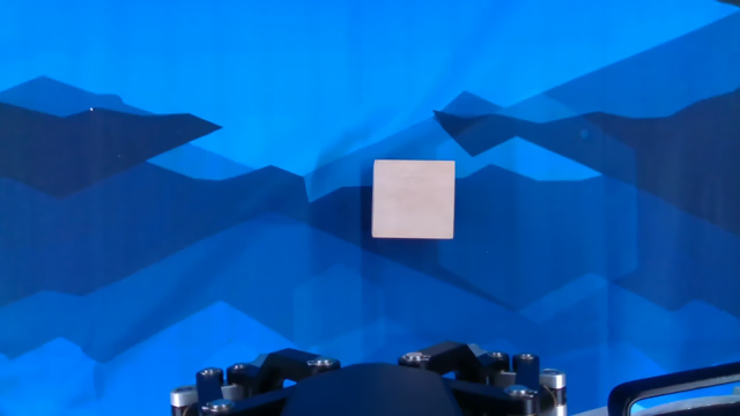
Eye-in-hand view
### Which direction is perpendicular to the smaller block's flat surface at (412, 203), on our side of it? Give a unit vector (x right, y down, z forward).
(-0.04, 0.04, -1.00)

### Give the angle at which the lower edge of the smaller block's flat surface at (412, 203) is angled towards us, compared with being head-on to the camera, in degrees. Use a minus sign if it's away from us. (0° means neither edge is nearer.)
-2

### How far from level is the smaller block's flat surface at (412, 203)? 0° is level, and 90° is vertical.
3°

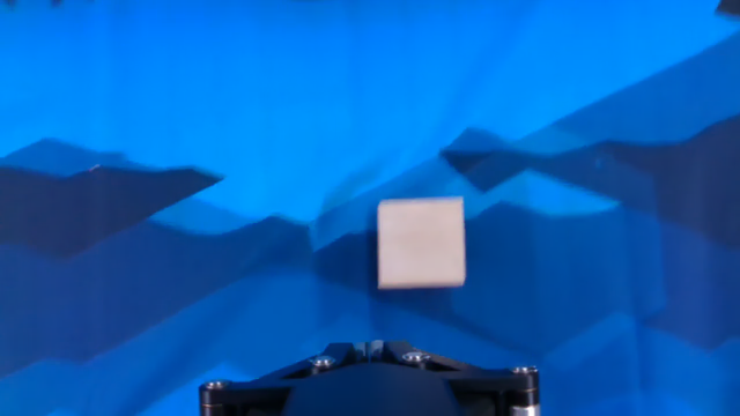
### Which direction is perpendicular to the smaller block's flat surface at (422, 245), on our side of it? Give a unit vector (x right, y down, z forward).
(-0.08, -0.06, -1.00)

